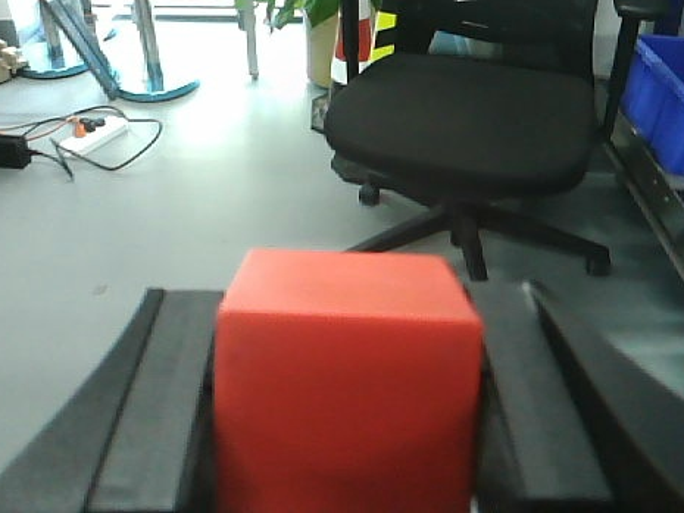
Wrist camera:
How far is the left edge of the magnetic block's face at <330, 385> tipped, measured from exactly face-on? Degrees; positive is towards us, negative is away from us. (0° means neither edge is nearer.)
0
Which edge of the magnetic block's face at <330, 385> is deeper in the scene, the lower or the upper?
the lower edge
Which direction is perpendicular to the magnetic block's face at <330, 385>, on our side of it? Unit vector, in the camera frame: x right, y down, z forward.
x=0.02, y=0.37, z=-0.93
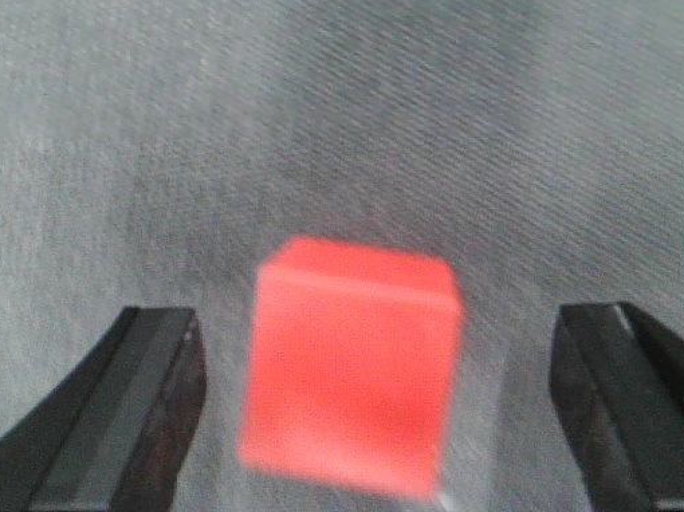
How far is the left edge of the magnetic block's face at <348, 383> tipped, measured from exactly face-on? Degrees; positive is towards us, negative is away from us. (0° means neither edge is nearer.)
-5
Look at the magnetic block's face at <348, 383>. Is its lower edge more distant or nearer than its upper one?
more distant
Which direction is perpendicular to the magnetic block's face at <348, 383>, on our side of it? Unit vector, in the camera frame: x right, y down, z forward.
x=-0.09, y=0.15, z=-0.98
